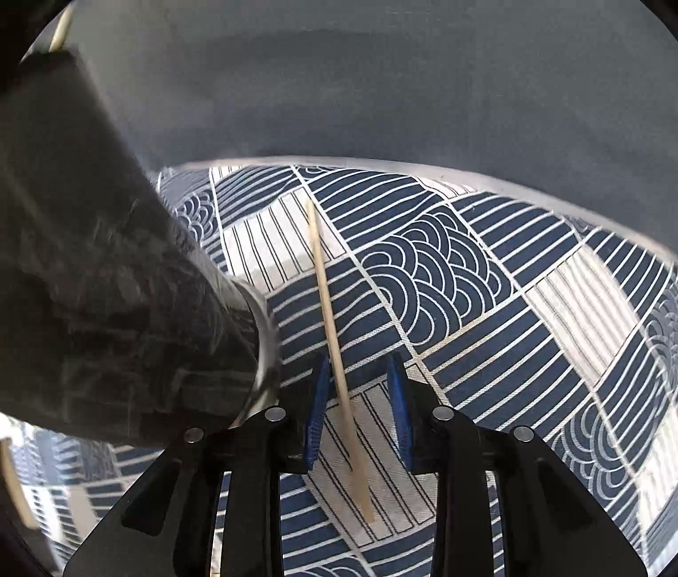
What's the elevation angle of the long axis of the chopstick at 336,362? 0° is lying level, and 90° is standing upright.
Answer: 0°
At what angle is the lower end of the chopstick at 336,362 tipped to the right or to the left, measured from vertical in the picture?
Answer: To the right by 11°
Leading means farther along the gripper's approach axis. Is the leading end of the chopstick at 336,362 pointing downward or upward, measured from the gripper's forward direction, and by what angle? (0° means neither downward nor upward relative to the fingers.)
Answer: Upward by 47°
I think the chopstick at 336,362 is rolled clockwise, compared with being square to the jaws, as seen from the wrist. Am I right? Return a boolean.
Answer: False
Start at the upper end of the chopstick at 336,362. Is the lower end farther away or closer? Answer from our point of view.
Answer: Closer
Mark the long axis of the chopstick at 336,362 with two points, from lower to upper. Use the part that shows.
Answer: 371,523 and 309,198
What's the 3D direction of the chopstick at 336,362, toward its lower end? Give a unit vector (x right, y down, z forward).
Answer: x=0.17, y=0.85, z=-0.50
